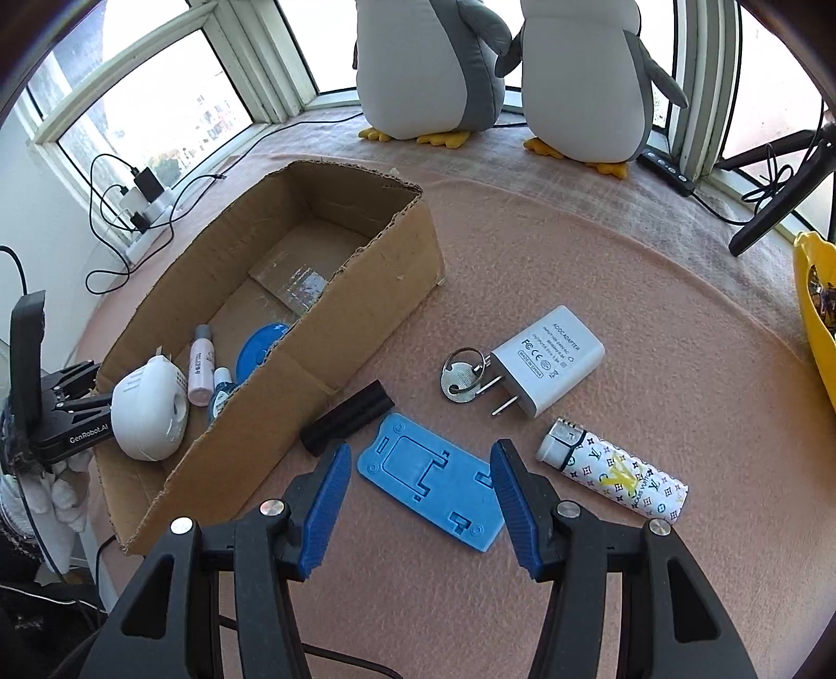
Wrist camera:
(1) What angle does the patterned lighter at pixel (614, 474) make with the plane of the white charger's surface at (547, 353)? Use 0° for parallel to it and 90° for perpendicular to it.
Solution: 1°
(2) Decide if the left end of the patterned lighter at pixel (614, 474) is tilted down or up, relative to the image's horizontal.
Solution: up
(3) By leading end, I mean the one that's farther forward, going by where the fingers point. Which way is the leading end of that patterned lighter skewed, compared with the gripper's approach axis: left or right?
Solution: left
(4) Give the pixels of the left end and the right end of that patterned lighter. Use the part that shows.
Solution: (545, 435) and (681, 511)
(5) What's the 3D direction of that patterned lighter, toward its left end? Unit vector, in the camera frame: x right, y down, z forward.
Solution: (-0.79, -0.41, 0.46)
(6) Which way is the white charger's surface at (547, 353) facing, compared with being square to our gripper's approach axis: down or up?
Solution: up
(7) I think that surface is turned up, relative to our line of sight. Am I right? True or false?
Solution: true
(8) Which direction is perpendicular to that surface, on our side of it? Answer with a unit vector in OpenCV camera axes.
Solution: (-0.21, -0.51, -0.84)
